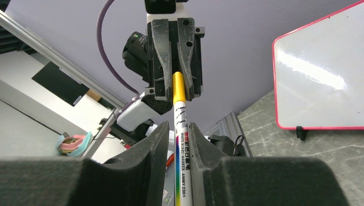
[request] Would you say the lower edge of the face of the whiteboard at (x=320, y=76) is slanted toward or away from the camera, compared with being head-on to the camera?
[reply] toward
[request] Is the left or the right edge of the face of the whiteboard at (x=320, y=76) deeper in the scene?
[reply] left
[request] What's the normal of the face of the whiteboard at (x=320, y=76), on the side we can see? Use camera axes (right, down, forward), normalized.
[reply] (-0.85, -0.10, -0.51)
